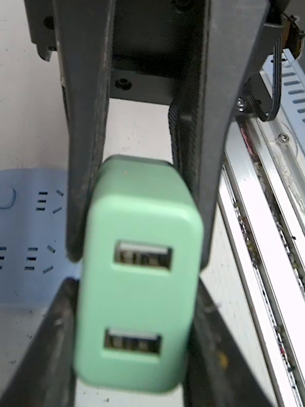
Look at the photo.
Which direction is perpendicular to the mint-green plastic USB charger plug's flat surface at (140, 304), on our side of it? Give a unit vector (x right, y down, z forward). [0.09, 0.34, -0.94]
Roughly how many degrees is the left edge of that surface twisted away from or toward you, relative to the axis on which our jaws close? Toward by 1 degree
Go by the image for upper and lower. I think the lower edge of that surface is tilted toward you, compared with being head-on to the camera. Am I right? No
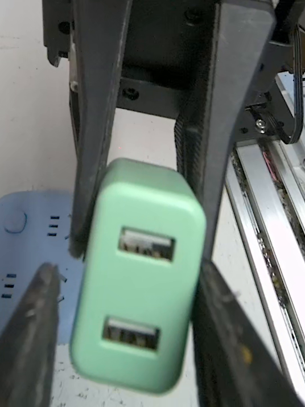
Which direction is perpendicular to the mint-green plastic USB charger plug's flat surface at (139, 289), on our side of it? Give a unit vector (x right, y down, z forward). [0.08, 0.27, -0.96]
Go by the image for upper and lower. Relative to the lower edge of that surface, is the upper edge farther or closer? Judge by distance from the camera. Closer
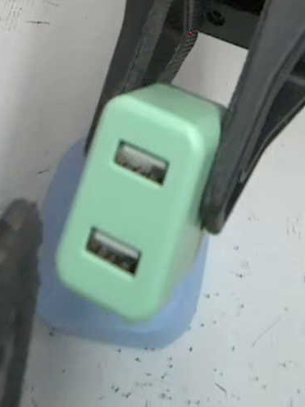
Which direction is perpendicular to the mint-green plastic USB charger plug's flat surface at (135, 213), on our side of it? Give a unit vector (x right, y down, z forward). [-0.28, 0.28, -0.92]
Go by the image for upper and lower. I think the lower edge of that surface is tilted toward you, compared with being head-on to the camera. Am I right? No
